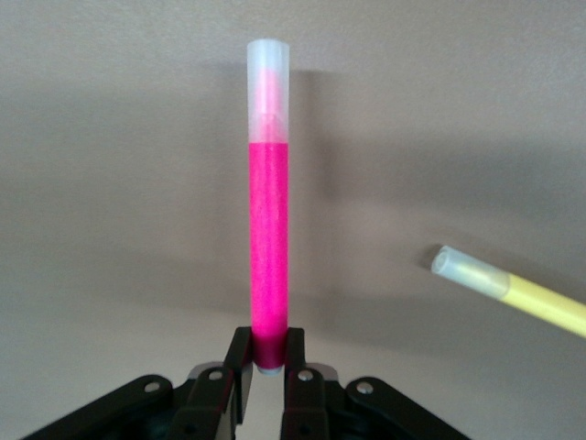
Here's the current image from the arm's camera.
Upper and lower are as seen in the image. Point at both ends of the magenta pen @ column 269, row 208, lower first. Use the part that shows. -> column 269, row 371 and column 270, row 39
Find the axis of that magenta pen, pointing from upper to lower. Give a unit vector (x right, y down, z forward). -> [-0.02, 0.98, 0.19]
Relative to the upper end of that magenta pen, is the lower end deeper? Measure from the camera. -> Yep
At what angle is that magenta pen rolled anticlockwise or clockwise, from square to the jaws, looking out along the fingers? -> Clockwise by 2 deg
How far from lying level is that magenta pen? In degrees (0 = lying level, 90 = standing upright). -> 9 deg
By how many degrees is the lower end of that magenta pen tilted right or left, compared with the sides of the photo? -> 0 deg
